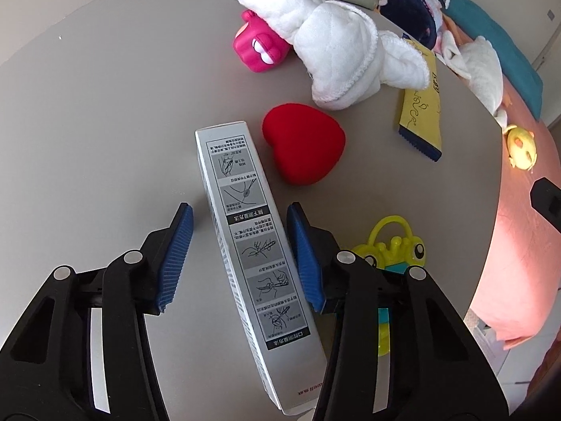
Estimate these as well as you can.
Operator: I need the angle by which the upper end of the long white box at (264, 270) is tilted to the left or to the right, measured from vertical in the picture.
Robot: 19 deg left
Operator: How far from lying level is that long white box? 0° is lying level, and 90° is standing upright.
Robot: 2 deg
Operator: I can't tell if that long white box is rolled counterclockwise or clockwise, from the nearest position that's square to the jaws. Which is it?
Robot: CCW
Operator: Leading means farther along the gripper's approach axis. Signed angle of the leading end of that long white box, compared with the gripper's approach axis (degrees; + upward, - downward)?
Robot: 46
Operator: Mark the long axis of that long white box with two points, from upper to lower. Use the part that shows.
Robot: (217, 123) and (313, 410)
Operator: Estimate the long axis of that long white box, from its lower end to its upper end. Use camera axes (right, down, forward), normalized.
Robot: x=-0.34, y=-0.92, z=0.20
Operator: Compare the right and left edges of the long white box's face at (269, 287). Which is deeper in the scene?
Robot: right
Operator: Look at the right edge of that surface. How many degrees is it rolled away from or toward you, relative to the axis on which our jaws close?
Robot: 7 deg away
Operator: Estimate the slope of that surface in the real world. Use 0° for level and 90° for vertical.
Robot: 5 deg
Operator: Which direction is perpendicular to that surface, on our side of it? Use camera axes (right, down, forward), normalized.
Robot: x=0.27, y=-0.30, z=-0.91
